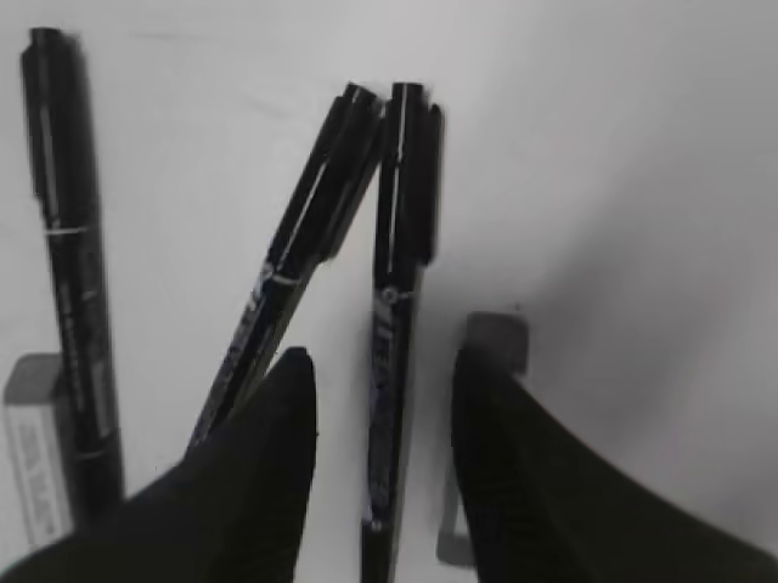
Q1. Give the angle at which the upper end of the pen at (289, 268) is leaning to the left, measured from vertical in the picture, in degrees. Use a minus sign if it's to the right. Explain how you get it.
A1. Ends: upper (376, 95); lower (197, 451)
Result: -27

